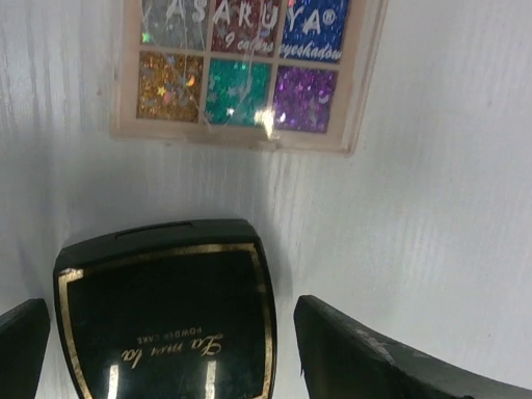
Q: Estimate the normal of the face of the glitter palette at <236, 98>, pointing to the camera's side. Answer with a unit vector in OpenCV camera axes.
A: [0.29, 0.22, -0.93]
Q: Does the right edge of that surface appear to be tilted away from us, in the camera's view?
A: Yes.
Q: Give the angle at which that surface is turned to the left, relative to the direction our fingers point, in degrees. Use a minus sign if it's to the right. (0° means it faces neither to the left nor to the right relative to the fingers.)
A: -7
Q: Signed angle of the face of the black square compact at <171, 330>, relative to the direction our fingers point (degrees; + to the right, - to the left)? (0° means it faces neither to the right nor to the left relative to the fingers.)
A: 7
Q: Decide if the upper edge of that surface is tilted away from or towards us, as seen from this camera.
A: Towards.
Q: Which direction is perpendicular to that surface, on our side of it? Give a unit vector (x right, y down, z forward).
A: [0.29, 0.24, -0.93]
